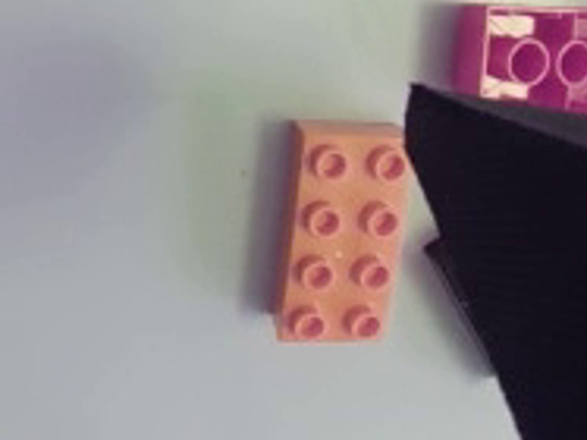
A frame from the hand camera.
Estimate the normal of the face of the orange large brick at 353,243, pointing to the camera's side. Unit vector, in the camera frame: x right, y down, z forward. (0.11, 0.29, -0.95)
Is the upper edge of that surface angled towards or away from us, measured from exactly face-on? towards
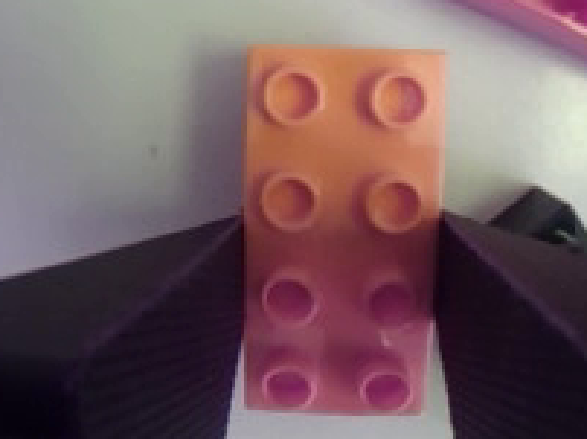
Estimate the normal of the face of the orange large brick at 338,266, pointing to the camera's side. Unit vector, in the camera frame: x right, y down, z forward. (-0.07, 0.30, -0.95)
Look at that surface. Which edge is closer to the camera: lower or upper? upper
